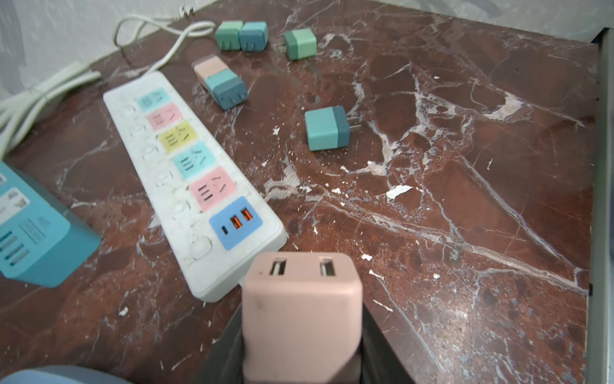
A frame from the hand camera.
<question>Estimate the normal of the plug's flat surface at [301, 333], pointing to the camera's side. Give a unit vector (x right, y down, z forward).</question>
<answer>x=-0.02, y=0.08, z=-1.00</answer>
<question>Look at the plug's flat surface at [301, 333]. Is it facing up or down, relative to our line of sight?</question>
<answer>Down</answer>
